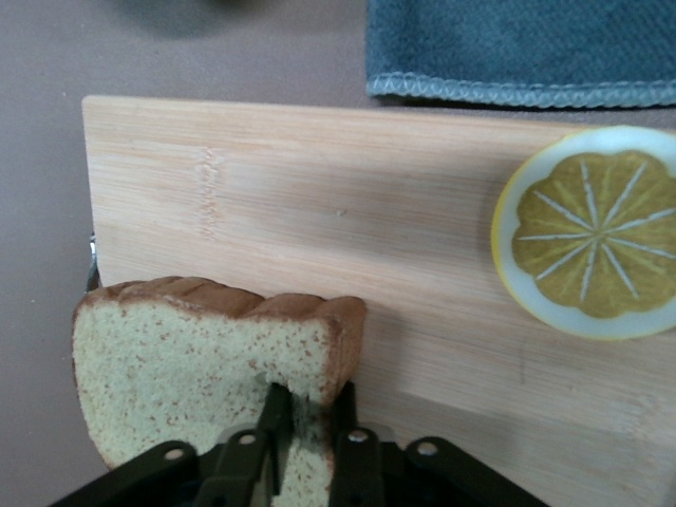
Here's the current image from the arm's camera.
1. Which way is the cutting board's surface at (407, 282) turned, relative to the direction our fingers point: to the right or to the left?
Left
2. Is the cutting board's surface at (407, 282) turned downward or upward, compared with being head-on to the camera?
Down
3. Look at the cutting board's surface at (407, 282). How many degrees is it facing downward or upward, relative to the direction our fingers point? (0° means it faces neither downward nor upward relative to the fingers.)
Down by 8 degrees
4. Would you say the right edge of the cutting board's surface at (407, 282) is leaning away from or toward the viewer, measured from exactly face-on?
Toward
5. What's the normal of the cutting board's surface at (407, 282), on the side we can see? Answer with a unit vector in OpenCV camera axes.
x=-0.39, y=0.23, z=-0.89
